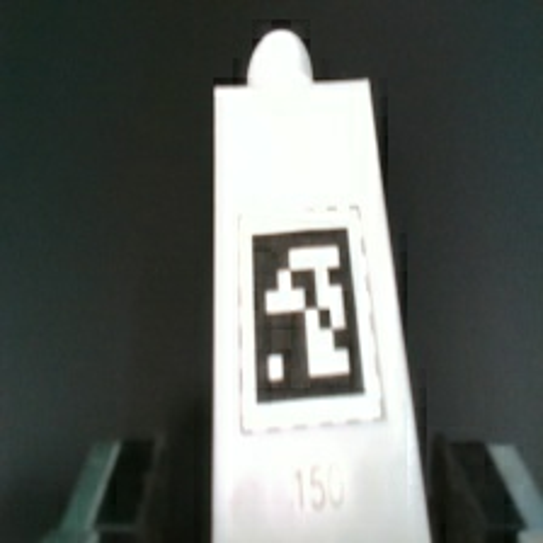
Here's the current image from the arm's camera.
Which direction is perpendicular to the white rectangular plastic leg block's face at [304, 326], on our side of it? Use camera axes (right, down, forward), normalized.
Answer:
x=0.01, y=-0.47, z=-0.88
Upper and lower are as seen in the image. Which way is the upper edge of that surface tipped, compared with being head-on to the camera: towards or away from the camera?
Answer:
Away
